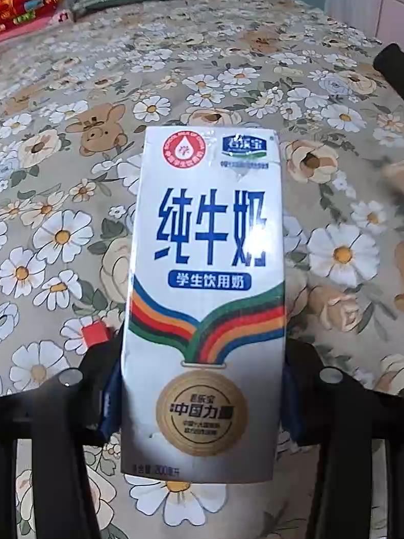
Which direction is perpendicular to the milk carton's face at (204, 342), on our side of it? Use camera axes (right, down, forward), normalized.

[0.00, -0.18, -0.98]

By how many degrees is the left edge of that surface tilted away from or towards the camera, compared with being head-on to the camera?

towards by 1°

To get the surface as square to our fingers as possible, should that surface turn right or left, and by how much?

0°

